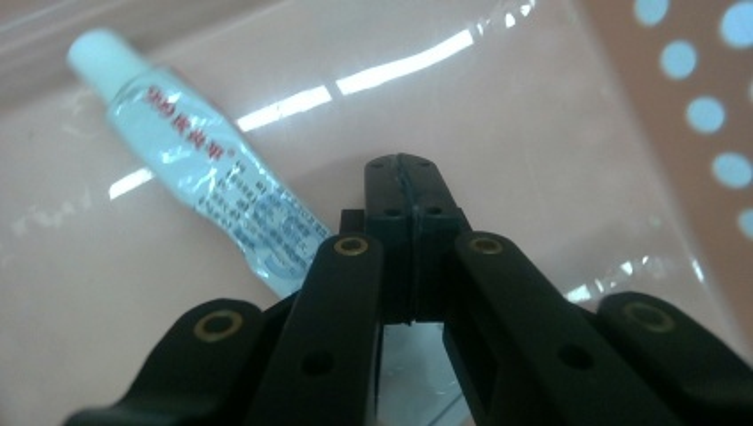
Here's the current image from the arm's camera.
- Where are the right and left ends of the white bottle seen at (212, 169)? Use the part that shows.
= (315, 270) and (78, 38)
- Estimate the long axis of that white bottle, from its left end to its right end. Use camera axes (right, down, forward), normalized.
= [0.71, 0.70, 0.03]
